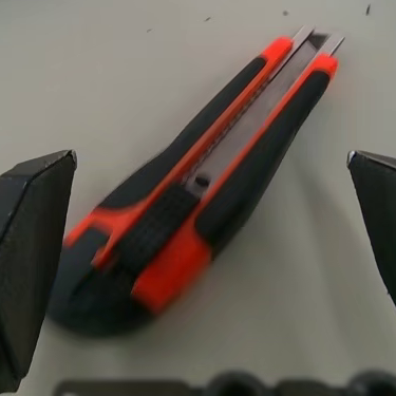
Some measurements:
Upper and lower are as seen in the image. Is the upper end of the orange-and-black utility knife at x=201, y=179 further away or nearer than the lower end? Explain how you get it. Ends: upper x=328, y=28; lower x=69, y=334
Axis, lower to upper (right, down, forward): [0.58, -0.70, 0.42]
Result: further away
